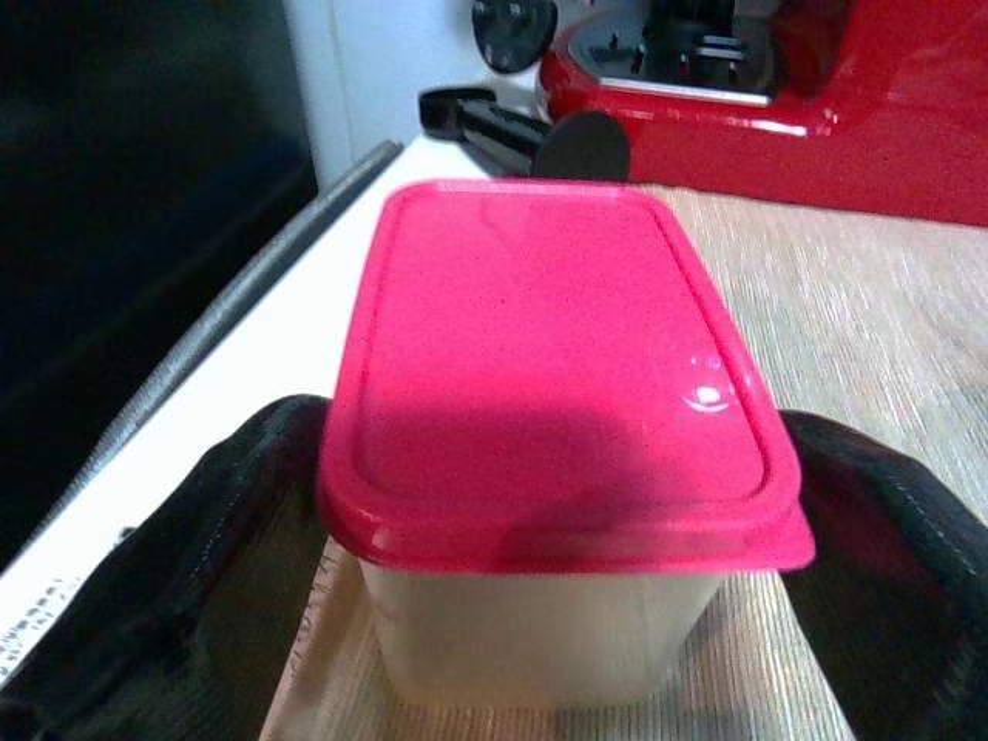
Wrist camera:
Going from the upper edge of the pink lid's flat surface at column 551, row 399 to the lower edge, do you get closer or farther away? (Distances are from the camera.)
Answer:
Closer.
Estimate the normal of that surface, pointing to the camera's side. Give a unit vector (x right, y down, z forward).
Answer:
(0.02, -0.74, -0.67)
